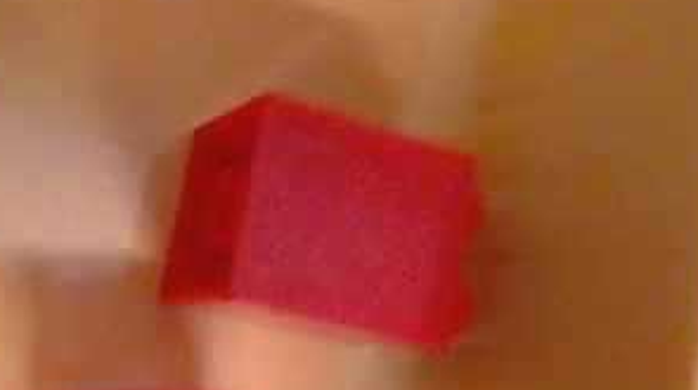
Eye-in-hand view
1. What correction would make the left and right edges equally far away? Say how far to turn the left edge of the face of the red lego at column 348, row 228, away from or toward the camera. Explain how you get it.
Normal (right, down, forward): x=0.49, y=-0.10, z=-0.87
Result: turn it away from the camera by 29°
